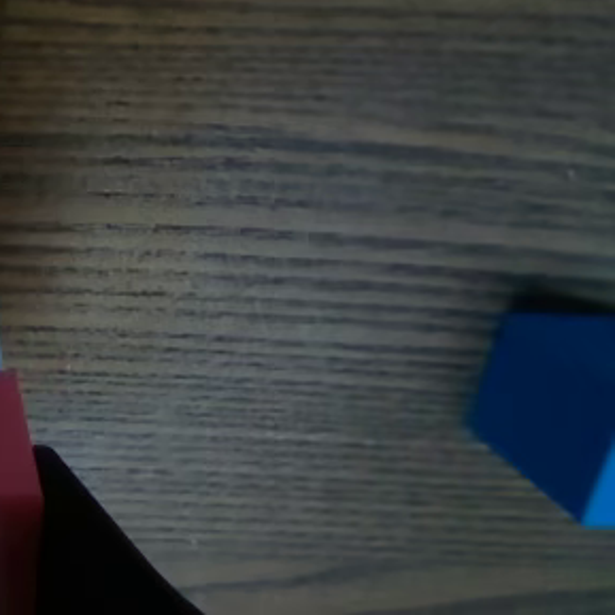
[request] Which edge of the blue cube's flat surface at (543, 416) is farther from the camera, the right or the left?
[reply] The left edge
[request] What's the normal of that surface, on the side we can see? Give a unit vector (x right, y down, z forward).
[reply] (-0.87, -0.02, -0.50)
